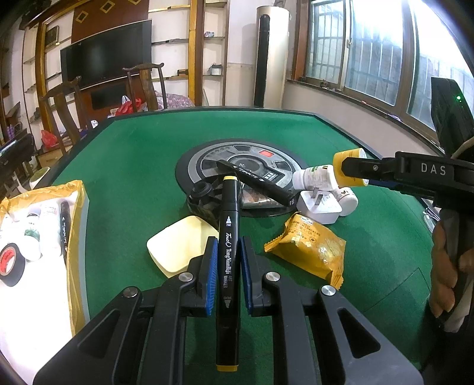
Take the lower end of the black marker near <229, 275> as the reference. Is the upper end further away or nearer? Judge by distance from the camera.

further away

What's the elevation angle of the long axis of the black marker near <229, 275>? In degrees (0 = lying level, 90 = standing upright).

13°

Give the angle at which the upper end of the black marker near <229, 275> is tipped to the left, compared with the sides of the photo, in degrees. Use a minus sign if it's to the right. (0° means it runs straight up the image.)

-1

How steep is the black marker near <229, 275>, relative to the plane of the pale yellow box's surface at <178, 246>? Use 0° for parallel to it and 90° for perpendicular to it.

14°

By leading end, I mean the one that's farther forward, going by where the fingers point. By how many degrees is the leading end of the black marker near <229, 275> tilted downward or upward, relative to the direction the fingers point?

upward by 38°

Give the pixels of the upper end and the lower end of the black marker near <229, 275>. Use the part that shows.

<230, 176> and <227, 371>

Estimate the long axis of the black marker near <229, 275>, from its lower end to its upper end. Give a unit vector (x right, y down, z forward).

x=-0.01, y=-0.79, z=0.61

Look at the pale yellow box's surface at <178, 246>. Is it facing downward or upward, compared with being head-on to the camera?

upward

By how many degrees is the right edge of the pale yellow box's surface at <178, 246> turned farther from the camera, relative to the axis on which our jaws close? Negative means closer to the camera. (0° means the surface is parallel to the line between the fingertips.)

6

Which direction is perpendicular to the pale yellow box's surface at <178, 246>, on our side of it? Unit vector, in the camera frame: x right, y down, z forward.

x=0.15, y=-0.77, z=-0.62

